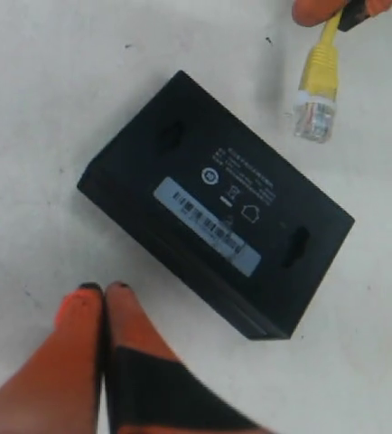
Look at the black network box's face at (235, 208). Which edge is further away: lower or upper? The upper edge
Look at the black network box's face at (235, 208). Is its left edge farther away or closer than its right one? Closer
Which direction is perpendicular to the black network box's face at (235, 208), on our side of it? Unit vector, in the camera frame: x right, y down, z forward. x=0.42, y=-0.26, z=-0.87
